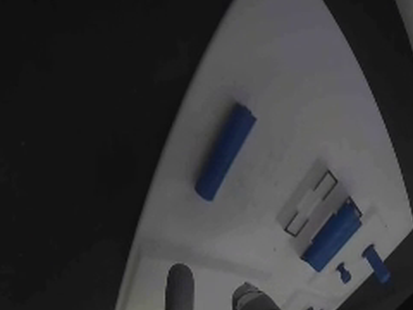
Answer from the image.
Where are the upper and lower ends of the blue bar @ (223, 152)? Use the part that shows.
(248, 109) and (201, 196)
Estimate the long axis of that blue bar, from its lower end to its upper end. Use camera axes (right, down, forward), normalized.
x=0.50, y=-0.84, z=-0.21
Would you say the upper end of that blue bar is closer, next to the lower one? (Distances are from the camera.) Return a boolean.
True
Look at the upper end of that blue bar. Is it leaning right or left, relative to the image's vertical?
Right
